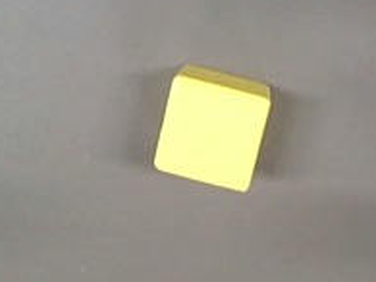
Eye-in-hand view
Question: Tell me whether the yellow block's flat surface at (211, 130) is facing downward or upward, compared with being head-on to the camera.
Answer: Down

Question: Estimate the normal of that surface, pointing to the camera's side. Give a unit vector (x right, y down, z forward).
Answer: (-0.07, 0.22, -0.97)

